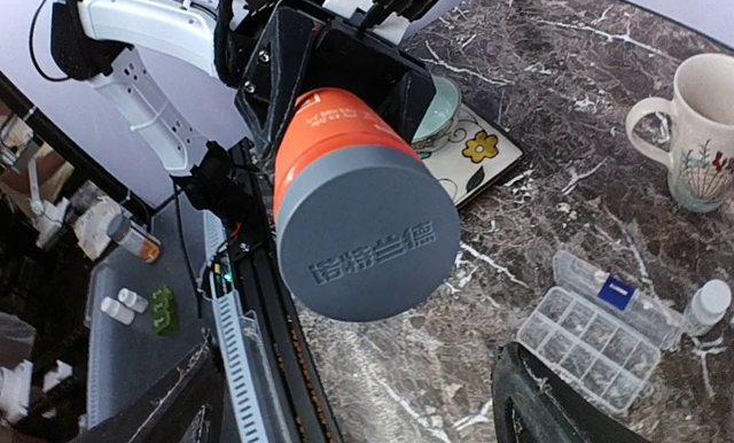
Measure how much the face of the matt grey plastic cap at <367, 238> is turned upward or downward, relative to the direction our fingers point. up by 7 degrees
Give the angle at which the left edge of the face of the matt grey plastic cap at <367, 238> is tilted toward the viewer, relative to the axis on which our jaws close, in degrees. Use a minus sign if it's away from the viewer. 11
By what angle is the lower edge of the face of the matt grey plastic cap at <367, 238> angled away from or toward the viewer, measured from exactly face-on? away by 29 degrees
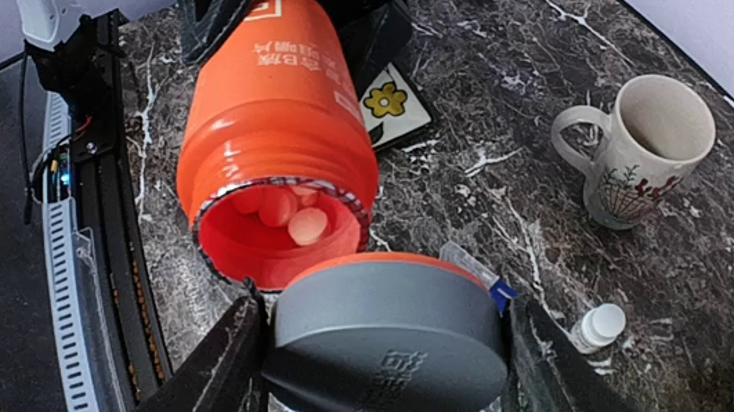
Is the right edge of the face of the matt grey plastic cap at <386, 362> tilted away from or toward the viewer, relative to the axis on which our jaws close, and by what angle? 0 degrees
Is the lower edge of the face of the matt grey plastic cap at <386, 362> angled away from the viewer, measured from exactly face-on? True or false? true
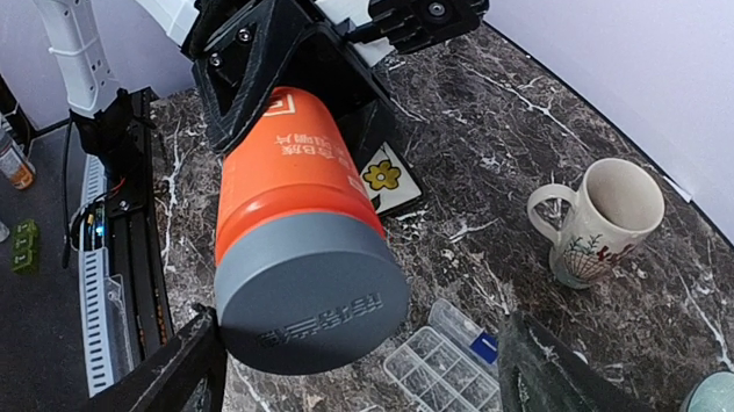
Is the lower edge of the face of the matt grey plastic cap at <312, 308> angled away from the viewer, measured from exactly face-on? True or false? true
